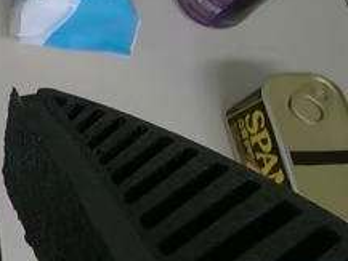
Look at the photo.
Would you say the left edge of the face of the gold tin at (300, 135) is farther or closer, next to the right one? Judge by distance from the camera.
Closer
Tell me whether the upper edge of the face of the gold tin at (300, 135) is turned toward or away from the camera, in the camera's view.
Away
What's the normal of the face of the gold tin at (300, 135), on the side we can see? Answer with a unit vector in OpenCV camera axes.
x=0.44, y=-0.32, z=-0.84
